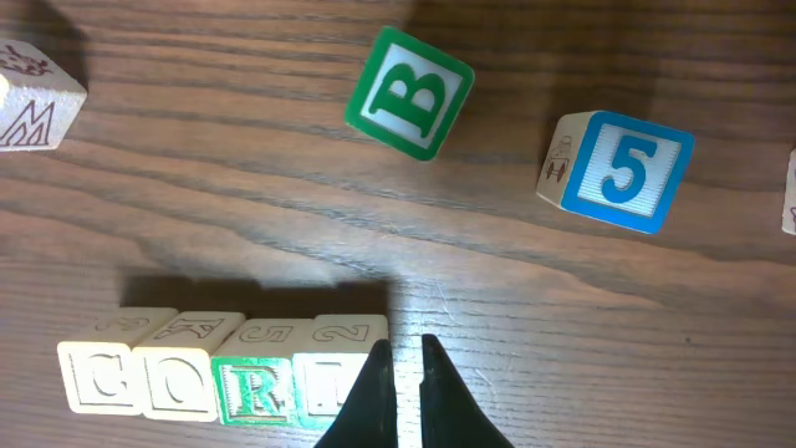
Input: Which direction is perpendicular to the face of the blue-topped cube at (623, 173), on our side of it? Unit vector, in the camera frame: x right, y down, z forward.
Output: (-0.08, 0.20, -0.98)
